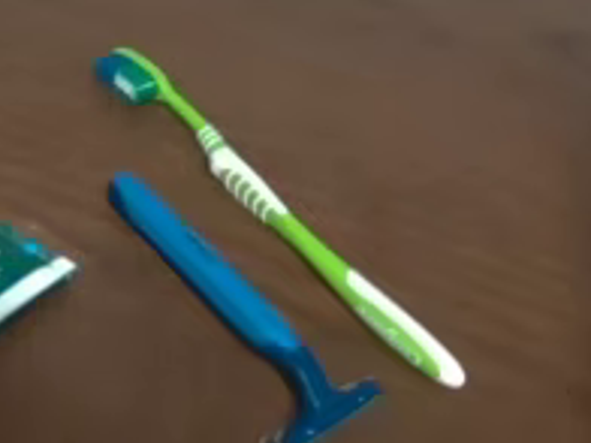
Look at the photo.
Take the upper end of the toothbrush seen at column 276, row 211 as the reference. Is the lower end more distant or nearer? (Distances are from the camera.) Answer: Nearer
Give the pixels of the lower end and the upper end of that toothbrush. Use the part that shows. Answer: column 453, row 391 and column 113, row 46
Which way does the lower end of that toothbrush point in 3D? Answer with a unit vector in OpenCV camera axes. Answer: [0.65, 0.65, -0.40]
